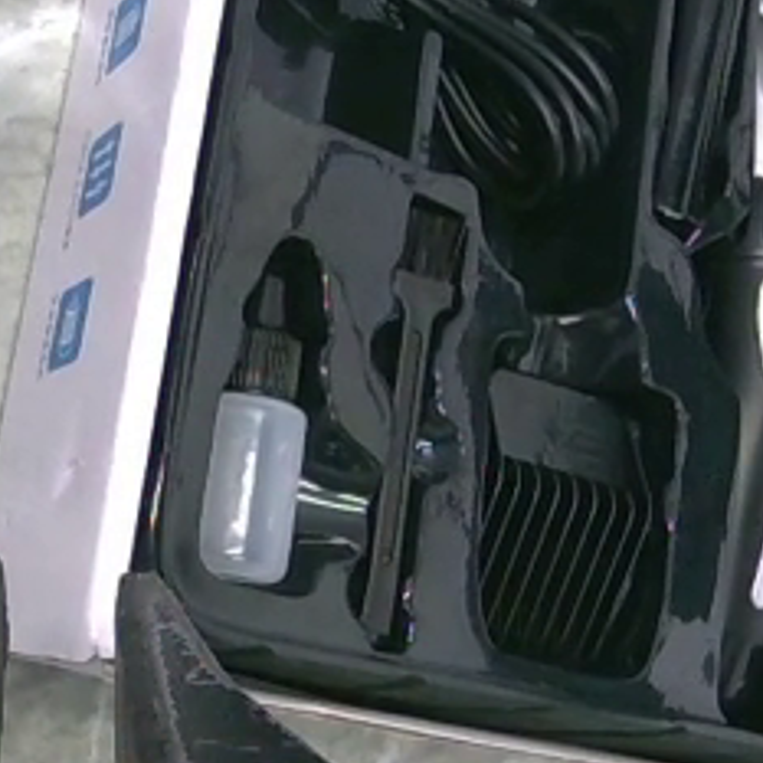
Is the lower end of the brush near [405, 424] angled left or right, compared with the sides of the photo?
Left
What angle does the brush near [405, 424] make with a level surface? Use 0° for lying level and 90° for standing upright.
0 deg
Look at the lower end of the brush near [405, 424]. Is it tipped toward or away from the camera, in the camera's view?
Toward
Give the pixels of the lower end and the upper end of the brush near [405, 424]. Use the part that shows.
[373, 642] and [436, 202]
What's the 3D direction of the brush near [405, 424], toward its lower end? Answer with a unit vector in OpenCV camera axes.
x=-0.13, y=0.95, z=-0.27
